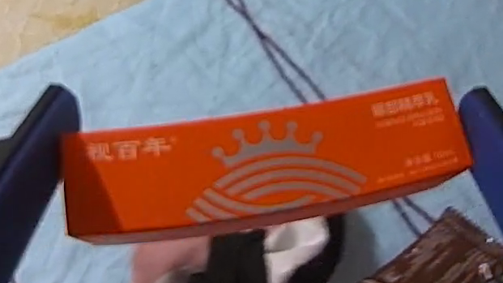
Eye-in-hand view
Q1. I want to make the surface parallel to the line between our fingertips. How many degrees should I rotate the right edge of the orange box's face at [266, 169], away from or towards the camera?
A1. Turn it towards the camera by 2 degrees

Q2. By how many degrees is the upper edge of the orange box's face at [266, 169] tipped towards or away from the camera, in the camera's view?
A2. Away by 12 degrees

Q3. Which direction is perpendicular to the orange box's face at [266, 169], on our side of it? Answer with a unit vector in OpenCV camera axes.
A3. x=0.02, y=-0.26, z=-0.96

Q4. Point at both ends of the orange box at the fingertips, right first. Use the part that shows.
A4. [463, 122] and [62, 194]

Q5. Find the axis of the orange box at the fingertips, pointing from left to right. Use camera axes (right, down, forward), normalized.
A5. x=0.98, y=-0.17, z=0.07

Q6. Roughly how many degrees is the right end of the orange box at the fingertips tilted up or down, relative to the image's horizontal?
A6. Up by 10 degrees

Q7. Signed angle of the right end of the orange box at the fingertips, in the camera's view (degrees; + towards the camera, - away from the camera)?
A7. -6

